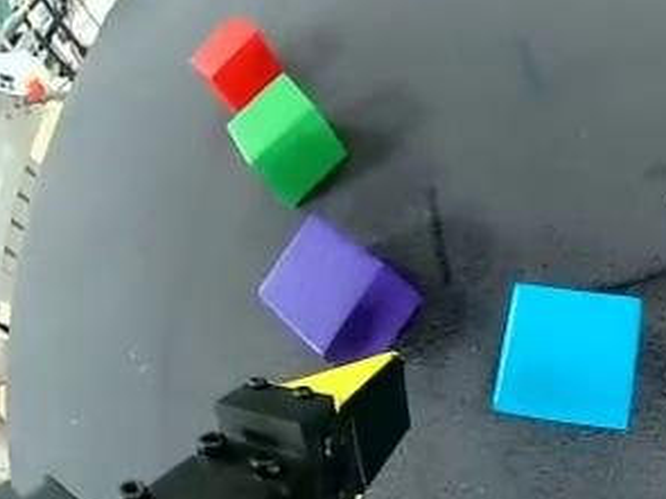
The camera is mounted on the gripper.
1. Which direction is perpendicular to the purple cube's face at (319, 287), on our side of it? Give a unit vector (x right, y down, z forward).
[-0.46, -0.37, -0.81]
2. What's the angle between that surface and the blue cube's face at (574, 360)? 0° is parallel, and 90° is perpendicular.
1°
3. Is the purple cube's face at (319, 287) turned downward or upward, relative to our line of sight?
upward
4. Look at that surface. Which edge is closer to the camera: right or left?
the right edge
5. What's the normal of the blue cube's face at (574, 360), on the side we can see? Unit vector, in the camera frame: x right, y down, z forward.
[-0.48, -0.36, -0.80]
